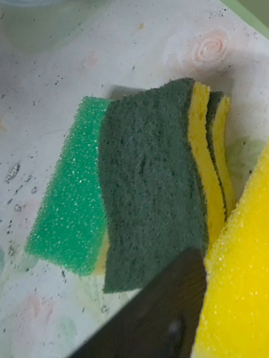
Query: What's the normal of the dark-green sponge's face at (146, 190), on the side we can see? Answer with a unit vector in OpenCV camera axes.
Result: (-0.72, -0.09, -0.69)
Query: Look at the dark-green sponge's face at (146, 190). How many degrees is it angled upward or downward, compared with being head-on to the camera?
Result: up by 5°
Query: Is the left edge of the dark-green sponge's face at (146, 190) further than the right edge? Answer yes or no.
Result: yes
